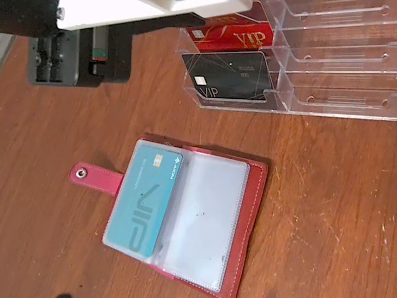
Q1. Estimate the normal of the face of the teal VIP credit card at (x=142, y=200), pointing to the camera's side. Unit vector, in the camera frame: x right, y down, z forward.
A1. [-0.54, -0.29, -0.79]

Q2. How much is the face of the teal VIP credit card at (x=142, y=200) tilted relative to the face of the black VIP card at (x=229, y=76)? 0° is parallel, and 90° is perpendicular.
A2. 60 degrees

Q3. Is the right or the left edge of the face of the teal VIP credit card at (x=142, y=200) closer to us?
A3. The right edge

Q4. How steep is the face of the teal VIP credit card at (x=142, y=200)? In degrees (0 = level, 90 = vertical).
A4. 2 degrees

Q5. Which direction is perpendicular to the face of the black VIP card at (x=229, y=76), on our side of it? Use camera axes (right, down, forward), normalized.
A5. [-0.49, 0.68, -0.54]

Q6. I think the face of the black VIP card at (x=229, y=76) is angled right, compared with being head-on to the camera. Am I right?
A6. Nope

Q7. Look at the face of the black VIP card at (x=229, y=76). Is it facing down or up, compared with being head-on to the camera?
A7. Down

